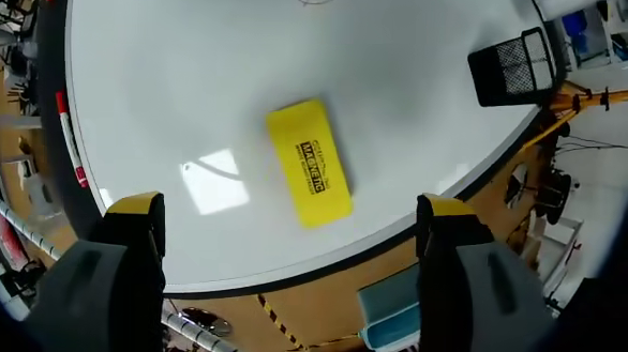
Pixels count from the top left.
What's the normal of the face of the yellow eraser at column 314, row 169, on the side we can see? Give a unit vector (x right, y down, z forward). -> (0.13, 0.24, -0.96)
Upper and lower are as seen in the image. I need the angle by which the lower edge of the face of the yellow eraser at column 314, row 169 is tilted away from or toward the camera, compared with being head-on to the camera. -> Away by 12 degrees.
